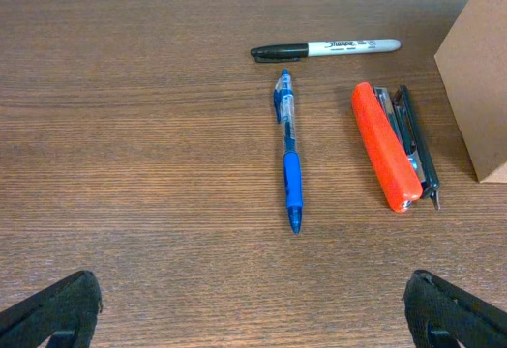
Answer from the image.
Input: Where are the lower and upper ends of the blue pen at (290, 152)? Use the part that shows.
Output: (298, 233) and (282, 69)
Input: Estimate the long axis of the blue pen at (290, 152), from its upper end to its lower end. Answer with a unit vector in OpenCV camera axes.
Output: x=0.02, y=0.85, z=-0.53
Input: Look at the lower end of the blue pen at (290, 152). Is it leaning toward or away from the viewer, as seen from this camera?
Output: Toward
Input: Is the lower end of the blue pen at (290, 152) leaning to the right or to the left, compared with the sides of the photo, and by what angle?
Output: 6 degrees right
